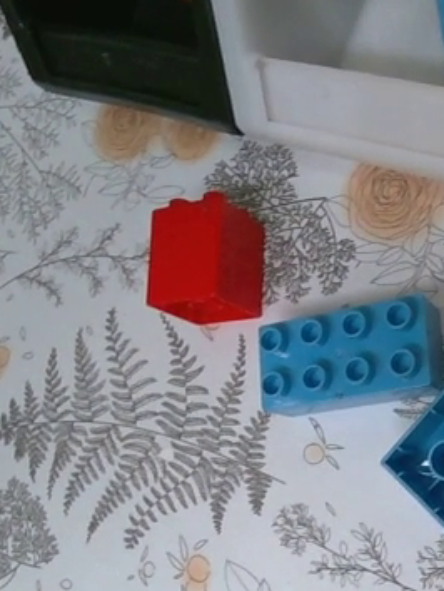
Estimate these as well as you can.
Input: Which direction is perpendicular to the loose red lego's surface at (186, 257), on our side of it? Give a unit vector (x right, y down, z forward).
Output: (-0.57, -0.28, -0.77)
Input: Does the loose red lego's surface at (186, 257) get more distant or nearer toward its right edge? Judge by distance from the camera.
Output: nearer
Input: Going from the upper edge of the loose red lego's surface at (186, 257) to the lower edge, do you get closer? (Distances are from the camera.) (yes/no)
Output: yes
